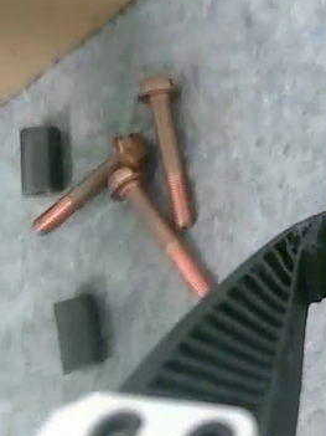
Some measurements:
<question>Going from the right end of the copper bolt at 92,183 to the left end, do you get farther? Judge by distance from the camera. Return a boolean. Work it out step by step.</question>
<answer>Ends: left 36,232; right 144,138
Axis, right to left (right, down, forward): [-0.62, 0.54, 0.56]
Result: true</answer>
